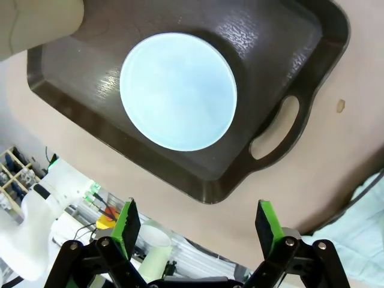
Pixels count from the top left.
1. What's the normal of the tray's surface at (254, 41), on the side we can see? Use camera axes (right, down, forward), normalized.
(-0.32, 0.50, -0.80)
